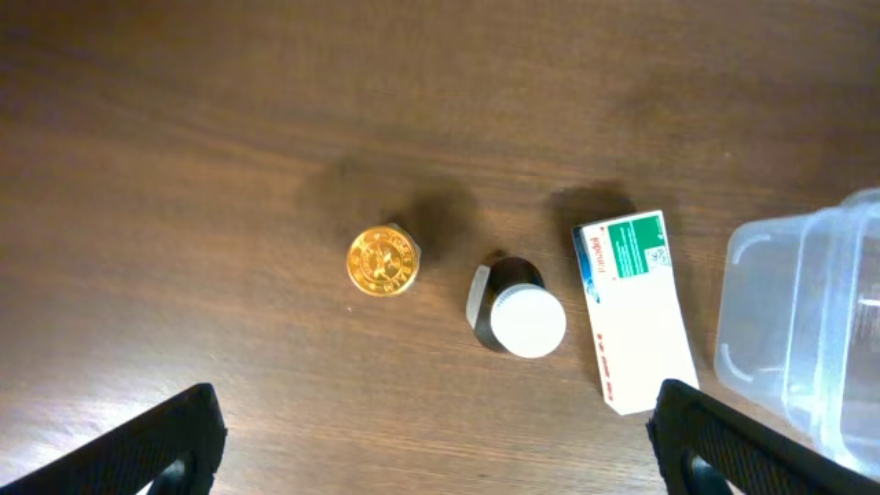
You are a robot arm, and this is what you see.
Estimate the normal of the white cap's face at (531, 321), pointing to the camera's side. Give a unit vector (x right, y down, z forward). [0.02, 0.08, -1.00]
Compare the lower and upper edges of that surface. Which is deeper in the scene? the lower edge
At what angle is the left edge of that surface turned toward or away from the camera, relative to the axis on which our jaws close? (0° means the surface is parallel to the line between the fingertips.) toward the camera by 1 degree
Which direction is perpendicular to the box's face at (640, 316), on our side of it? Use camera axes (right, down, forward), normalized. [-0.02, 0.04, -1.00]
